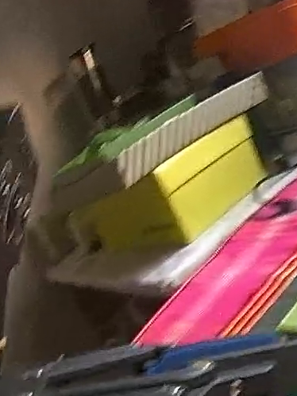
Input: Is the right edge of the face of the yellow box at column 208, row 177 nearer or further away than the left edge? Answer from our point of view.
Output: Further away.
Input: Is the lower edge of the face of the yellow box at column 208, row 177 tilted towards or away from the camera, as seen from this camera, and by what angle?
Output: Towards by 6°.
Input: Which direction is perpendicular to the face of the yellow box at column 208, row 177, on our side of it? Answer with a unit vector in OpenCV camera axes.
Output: (0.45, -0.08, -0.89)
